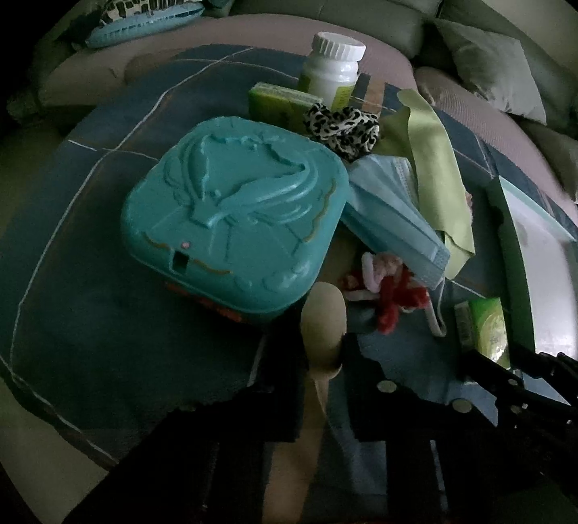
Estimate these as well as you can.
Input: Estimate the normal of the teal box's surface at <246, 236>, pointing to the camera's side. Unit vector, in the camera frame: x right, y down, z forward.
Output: (0.13, -0.36, -0.92)
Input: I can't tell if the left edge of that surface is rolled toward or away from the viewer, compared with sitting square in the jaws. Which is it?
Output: toward the viewer
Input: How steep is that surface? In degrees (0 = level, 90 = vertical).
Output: 3°
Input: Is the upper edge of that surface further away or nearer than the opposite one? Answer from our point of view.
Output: further away
